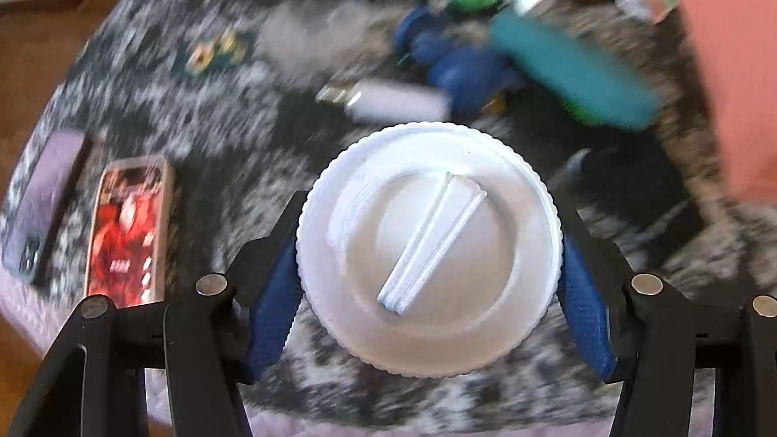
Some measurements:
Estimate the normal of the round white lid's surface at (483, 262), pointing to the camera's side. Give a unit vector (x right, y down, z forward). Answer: [-0.07, 0.01, -1.00]
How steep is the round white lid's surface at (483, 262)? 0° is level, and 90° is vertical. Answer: 22°.
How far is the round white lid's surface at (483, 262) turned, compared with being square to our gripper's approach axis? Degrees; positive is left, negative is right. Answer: -1
